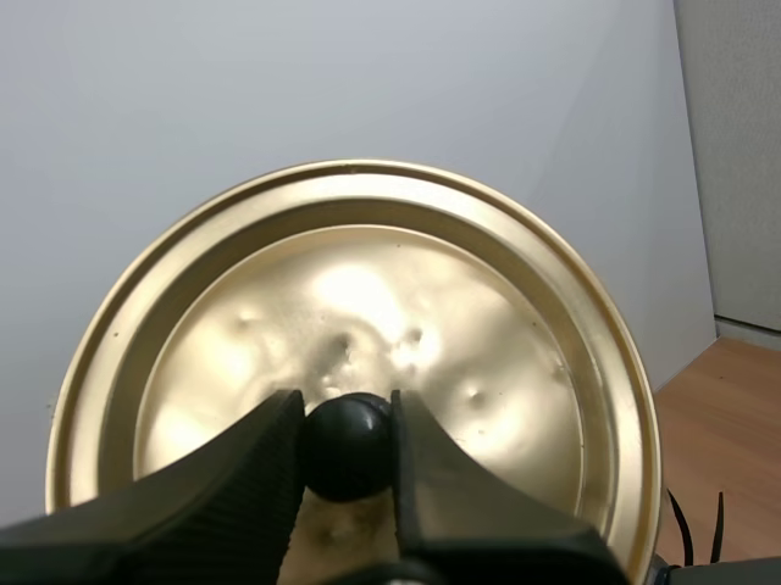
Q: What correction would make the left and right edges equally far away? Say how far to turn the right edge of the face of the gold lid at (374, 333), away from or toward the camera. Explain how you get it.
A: Normal (right, down, forward): x=-0.03, y=-0.21, z=-0.98
Result: Turn it 4° away from the camera.
